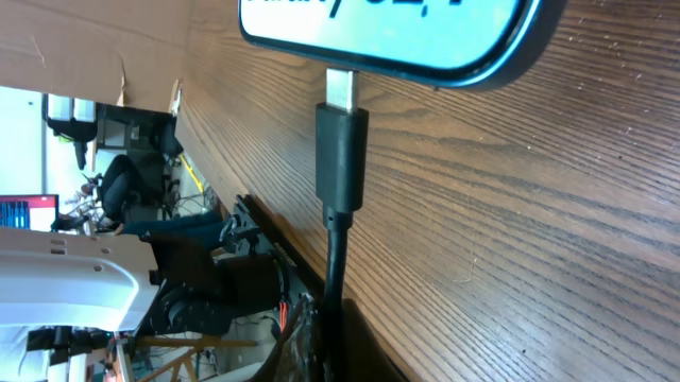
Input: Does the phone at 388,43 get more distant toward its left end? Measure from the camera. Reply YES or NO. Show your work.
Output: Ends: left 239,28; right 548,60
Axis, right to left (right, down, forward): [-0.65, -0.37, 0.67]
Result: YES
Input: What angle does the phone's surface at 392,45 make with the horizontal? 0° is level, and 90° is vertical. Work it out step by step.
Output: Normal (right, down, forward): [-0.75, 0.16, -0.64]
Up: [-0.75, -0.01, -0.66]
Result: 10°
